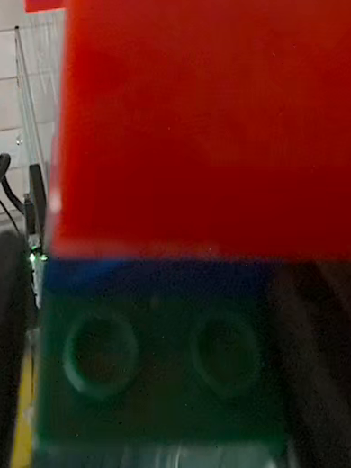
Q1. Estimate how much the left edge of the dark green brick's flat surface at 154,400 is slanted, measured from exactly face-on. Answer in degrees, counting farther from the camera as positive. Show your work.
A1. Normal (right, down, forward): (0.10, -0.04, -0.99)
Result: -4

